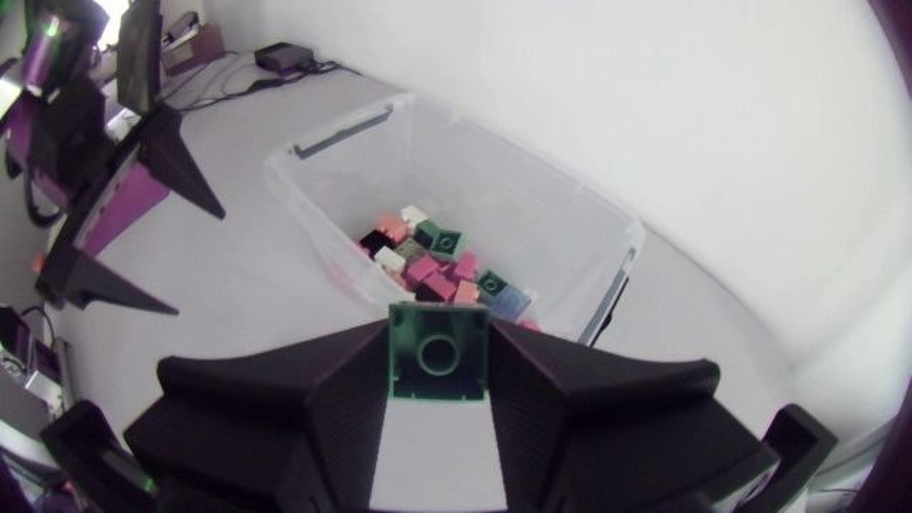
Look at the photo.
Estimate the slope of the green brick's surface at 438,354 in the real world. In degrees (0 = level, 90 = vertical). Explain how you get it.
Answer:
Normal (right, down, forward): x=0.02, y=-0.02, z=-1.00
Up: x=0.11, y=-0.60, z=-0.79
Result: 36 deg
